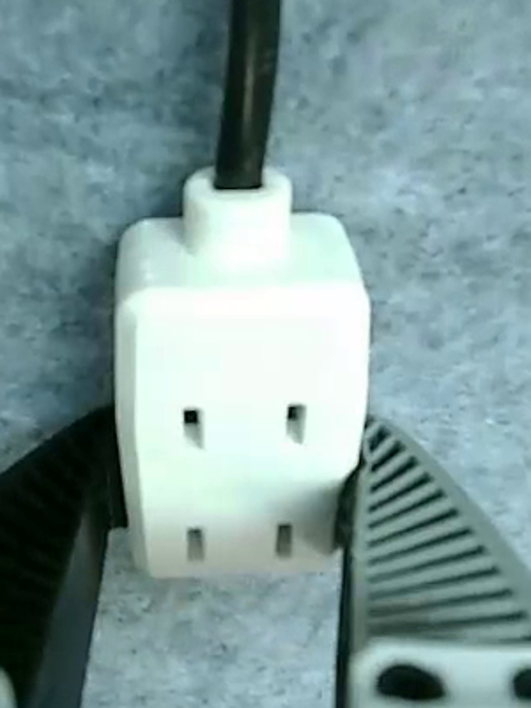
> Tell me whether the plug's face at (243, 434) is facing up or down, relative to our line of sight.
down
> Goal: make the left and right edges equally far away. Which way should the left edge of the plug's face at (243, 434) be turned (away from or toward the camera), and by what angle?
turn it away from the camera by 6 deg
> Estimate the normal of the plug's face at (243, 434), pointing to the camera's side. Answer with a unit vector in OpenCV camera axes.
x=0.11, y=0.57, z=-0.82
